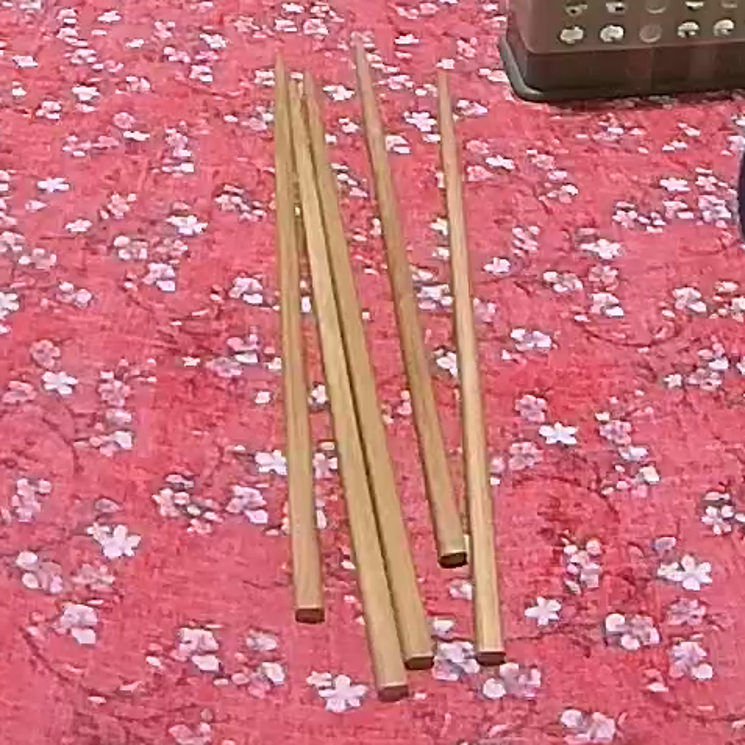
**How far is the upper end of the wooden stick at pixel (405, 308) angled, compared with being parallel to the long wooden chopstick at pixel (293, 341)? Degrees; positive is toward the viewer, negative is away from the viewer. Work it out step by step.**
Ends: upper (357, 45); lower (454, 566)
Axis, lower to upper (right, down, forward): [-0.10, -0.77, 0.63]
Other ends: upper (281, 56); lower (309, 621)
Other axis, lower to upper: [-0.10, -0.76, 0.64]
Result: 1

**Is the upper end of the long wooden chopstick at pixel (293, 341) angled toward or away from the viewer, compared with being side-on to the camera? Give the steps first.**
Ends: upper (281, 56); lower (309, 621)
Axis, lower to upper (right, down, forward): [-0.10, -0.76, 0.64]
Result: away from the viewer

